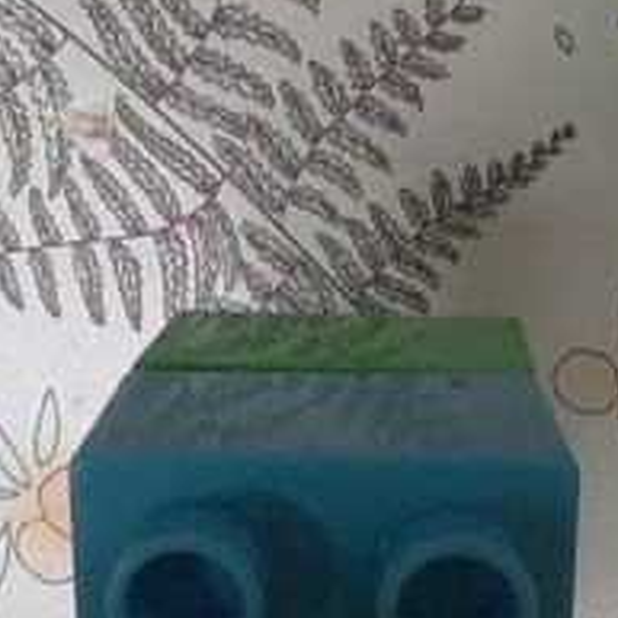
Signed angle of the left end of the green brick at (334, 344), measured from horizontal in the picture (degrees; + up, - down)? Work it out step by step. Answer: Ends: left (139, 340); right (530, 349)
Result: 1
